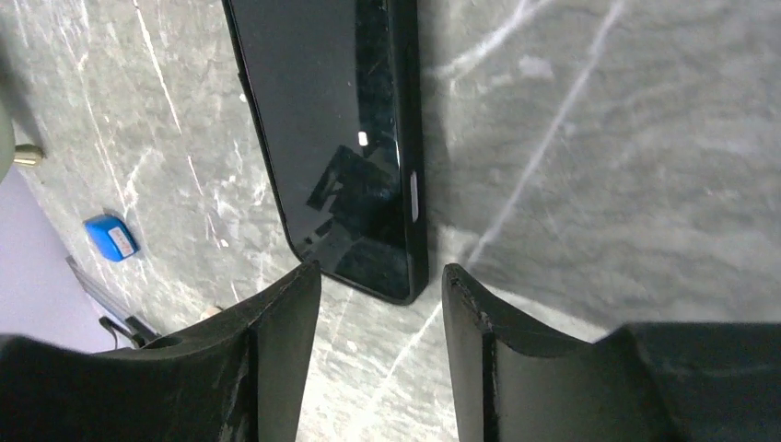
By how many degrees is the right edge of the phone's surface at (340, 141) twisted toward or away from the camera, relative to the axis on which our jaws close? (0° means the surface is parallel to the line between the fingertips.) 35° toward the camera
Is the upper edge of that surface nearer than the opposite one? yes
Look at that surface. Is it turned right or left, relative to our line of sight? left
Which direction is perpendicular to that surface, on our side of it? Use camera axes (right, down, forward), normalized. [-0.58, 0.48, -0.66]
